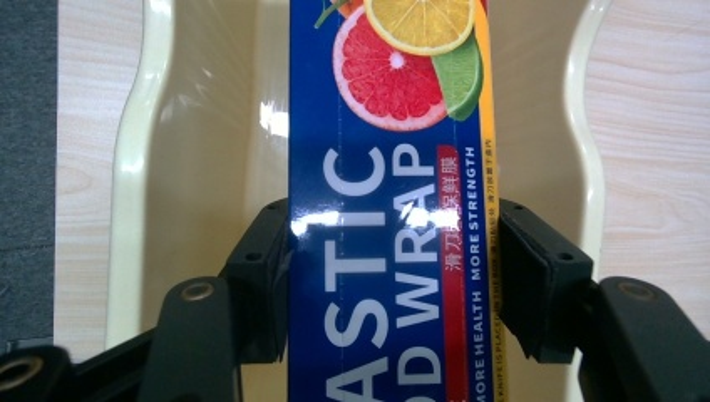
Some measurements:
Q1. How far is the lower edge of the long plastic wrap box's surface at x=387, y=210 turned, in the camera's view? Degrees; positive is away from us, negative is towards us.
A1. -6

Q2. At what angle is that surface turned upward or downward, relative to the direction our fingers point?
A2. 25 deg upward

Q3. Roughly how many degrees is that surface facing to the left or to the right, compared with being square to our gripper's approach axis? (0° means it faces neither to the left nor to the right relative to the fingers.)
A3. 2 deg to the right

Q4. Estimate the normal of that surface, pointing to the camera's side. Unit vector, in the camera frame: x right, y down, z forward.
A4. (0.04, -0.13, -0.99)

